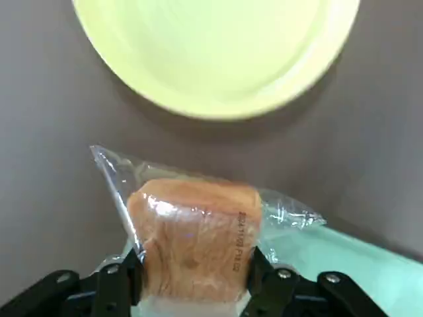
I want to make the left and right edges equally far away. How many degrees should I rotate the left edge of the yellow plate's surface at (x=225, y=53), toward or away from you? turn it 5° away from me
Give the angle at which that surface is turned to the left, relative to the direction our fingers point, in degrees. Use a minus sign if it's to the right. -3
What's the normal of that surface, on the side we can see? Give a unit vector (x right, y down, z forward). [0.04, 0.08, -1.00]
